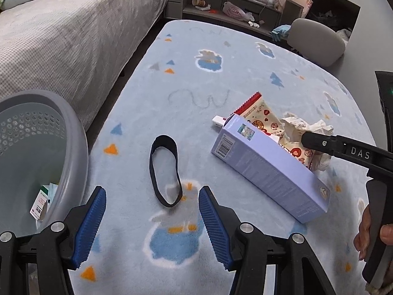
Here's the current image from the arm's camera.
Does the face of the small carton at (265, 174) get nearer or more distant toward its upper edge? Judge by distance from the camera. Nearer.
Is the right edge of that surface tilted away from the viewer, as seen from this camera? No.
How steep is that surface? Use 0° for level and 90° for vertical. 88 deg.
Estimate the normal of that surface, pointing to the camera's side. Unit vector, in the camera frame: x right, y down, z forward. (-0.55, 0.59, -0.59)
